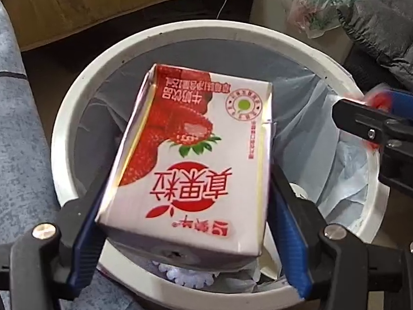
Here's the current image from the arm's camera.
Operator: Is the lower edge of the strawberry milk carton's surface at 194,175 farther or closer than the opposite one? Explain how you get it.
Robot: Normal (right, down, forward): (0.10, -0.51, -0.85)
Result: closer
